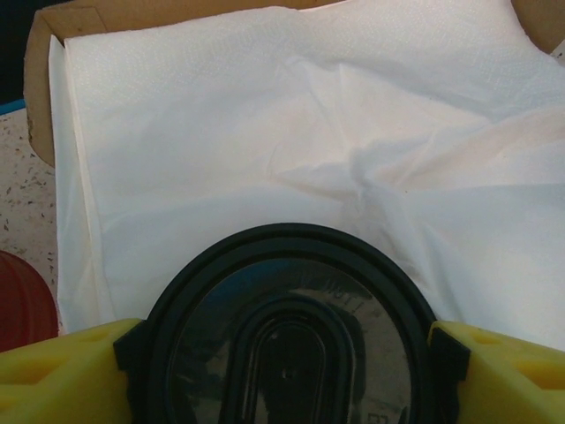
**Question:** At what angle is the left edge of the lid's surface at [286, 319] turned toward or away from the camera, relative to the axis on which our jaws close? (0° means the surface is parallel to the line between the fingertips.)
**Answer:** away from the camera by 1 deg

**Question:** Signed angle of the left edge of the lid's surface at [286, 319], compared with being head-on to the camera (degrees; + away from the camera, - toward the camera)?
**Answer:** 1

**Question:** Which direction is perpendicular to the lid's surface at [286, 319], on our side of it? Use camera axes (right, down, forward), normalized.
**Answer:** (-0.03, -0.41, -0.91)

